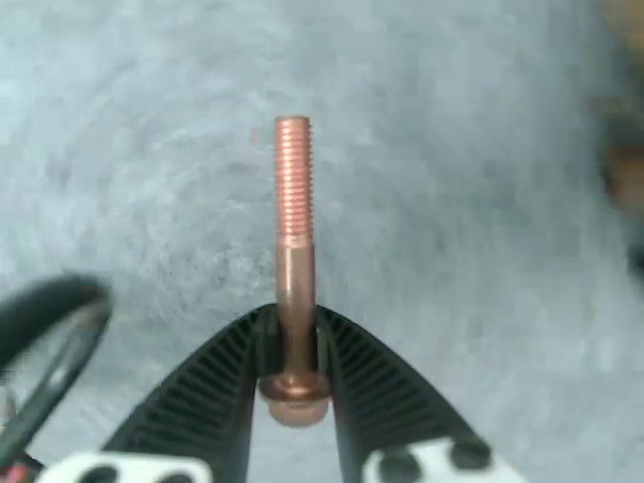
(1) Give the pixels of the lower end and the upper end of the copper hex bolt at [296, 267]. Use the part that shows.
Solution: [300, 426] and [291, 116]
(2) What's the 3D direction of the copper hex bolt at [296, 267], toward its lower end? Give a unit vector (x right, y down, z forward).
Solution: (0.01, 0.97, 0.25)
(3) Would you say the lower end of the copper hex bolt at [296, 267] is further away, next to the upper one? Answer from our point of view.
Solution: Yes
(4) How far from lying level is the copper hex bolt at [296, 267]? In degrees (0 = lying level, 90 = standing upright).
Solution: 10 degrees
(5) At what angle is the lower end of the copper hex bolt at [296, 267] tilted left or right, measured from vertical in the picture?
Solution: 2 degrees right
